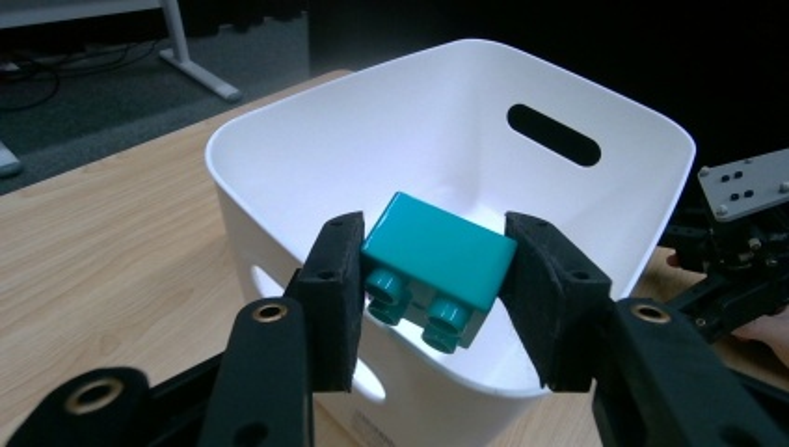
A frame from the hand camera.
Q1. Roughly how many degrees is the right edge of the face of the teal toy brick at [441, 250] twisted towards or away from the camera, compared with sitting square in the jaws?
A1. Away from the camera by 2 degrees

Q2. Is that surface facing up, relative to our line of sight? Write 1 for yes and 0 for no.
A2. 1

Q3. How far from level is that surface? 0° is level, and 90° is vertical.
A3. 16 degrees

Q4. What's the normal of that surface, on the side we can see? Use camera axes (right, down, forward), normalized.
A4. x=0.03, y=-0.50, z=-0.87

